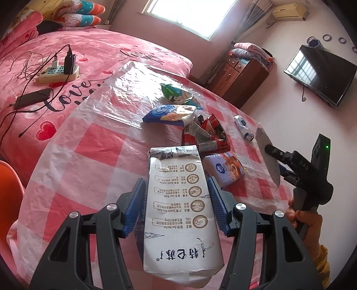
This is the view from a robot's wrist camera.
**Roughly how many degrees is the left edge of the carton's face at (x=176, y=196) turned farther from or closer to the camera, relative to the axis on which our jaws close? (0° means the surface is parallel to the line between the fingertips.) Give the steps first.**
Normal (right, down, forward): [0.03, -0.65, -0.76]
Line between the fingertips: [1.00, 0.01, 0.03]
Result: 0 deg

